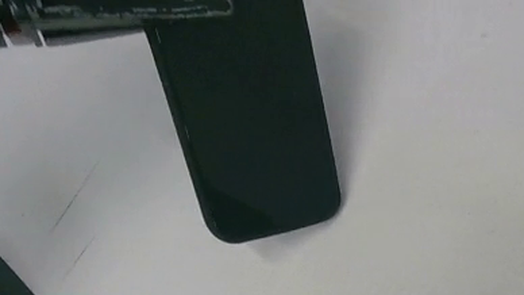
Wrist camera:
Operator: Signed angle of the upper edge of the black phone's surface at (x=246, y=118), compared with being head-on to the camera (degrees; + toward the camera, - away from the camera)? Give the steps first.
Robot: Normal (right, down, forward): [0.17, 0.10, -0.98]
Result: 3
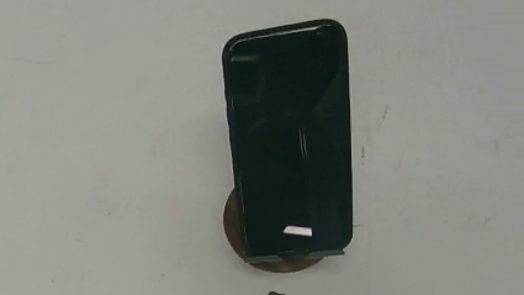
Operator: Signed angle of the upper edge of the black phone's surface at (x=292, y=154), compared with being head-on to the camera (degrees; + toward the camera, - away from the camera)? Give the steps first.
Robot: Normal (right, down, forward): [0.03, 0.10, -0.99]
Result: 7
